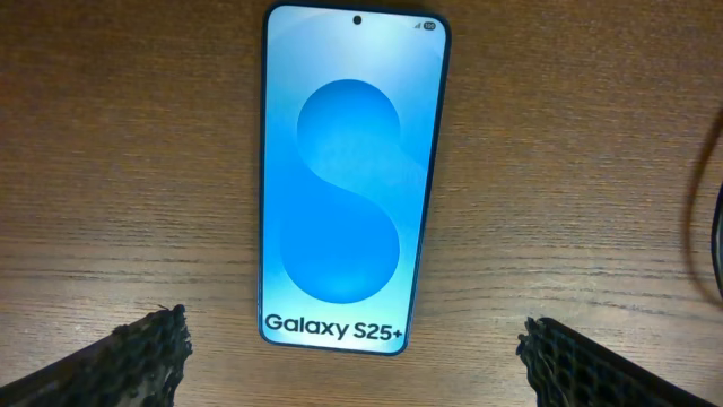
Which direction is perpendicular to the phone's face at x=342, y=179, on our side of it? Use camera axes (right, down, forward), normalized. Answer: [-0.04, 0.27, -0.96]
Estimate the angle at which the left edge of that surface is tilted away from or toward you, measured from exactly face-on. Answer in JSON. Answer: {"direction": "away", "degrees": 5}
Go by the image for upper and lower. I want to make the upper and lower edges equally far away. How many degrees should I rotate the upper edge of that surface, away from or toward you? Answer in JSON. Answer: {"turn": "away", "degrees": 12}
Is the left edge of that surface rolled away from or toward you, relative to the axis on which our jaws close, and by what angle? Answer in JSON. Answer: {"direction": "away", "degrees": 2}
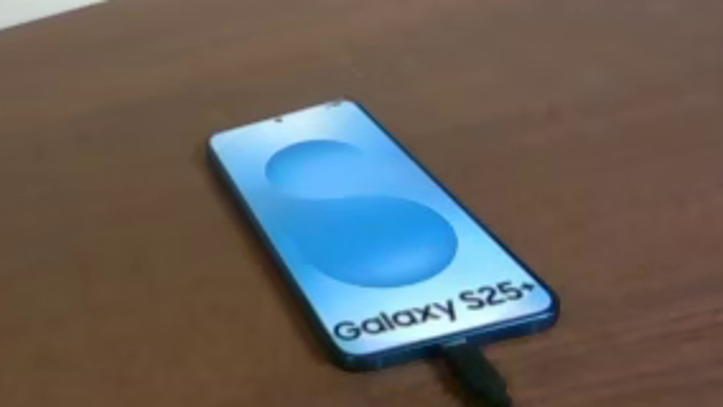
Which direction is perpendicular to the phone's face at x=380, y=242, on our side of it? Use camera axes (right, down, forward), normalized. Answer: [-0.03, -0.78, -0.63]
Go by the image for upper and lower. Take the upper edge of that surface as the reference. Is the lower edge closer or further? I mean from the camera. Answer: closer
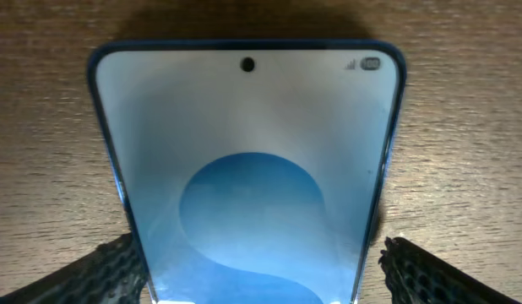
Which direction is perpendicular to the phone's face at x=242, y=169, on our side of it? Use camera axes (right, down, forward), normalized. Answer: [0.00, 0.43, -0.90]
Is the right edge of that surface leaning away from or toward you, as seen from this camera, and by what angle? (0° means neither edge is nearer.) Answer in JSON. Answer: {"direction": "toward", "degrees": 4}
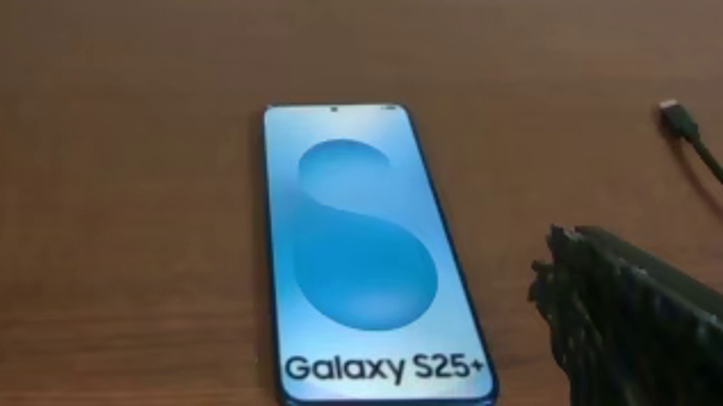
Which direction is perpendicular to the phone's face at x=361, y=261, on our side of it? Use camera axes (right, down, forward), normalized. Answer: [0.08, -0.70, -0.71]
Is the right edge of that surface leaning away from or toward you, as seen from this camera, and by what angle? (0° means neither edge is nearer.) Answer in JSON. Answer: {"direction": "away", "degrees": 6}
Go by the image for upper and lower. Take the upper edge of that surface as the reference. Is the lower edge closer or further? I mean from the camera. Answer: closer
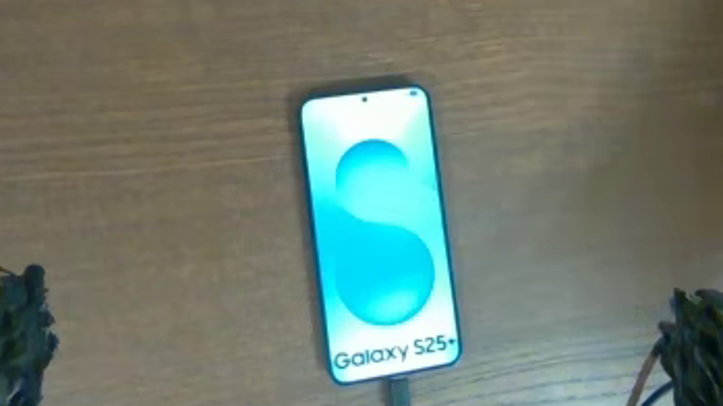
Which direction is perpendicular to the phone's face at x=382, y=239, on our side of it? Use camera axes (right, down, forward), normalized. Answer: [0.14, 0.10, -0.99]
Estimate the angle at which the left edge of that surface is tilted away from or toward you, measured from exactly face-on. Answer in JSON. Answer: {"direction": "toward", "degrees": 10}
